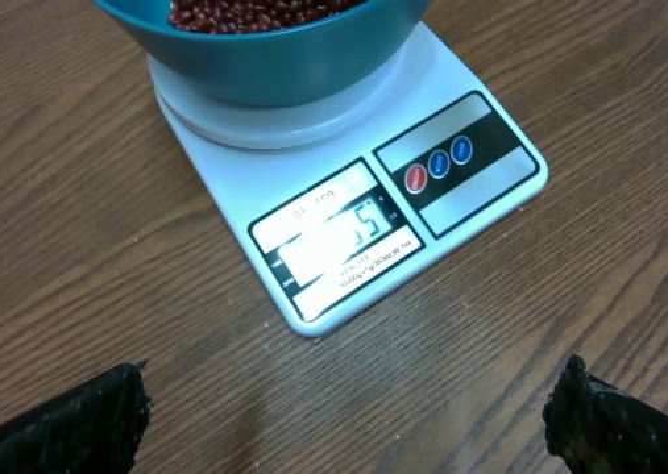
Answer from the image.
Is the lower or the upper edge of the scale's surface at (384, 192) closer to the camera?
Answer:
Lower
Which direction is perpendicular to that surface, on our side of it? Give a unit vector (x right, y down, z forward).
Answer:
[-0.05, -0.28, -0.96]
